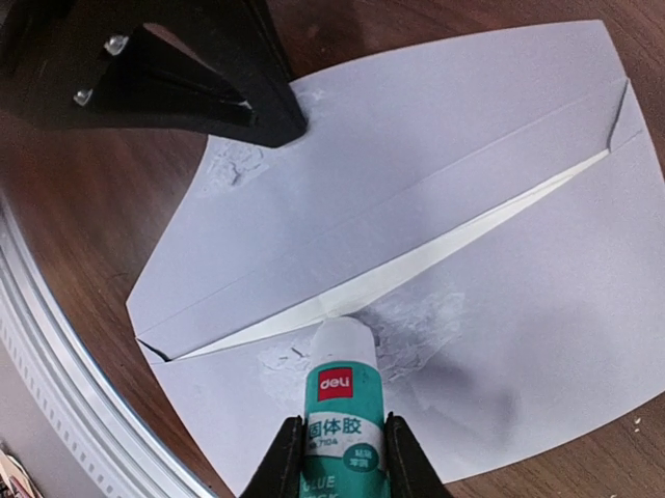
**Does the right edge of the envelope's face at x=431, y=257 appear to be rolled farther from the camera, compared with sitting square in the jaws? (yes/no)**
No.

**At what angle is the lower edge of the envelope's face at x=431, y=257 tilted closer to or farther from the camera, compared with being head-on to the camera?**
8° farther from the camera.

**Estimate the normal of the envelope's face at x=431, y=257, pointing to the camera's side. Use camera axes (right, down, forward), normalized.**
[-0.29, 0.11, -0.95]

